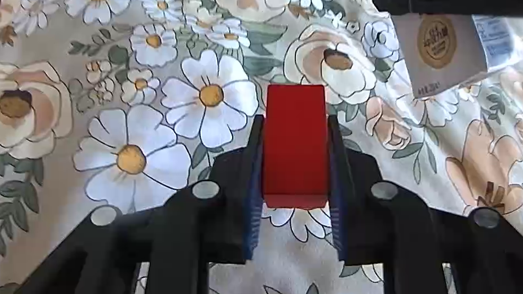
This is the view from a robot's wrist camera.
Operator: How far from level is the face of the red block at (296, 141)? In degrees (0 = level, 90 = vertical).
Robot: 17°
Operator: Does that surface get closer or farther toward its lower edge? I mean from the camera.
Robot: closer
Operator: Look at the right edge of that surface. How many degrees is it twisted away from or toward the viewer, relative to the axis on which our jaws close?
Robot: 1° toward
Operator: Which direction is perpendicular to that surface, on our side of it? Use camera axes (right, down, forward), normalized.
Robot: [-0.09, -0.32, -0.94]
